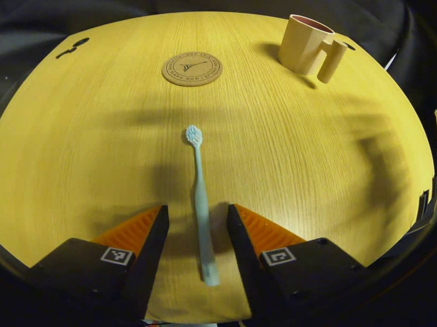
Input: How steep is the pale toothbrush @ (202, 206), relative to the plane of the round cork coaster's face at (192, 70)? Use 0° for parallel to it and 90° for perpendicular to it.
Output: 1 deg.
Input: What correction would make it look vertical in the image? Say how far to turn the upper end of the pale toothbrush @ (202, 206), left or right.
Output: Turn it 5 deg right.
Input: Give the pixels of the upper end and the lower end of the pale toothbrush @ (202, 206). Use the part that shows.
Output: (194, 124) and (210, 286)
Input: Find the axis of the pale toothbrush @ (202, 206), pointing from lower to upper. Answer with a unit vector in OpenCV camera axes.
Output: (-0.12, -0.94, 0.31)
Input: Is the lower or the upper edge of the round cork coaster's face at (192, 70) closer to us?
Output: Lower.
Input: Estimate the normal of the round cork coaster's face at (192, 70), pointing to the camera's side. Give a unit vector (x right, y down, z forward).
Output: (0.10, -0.31, -0.94)
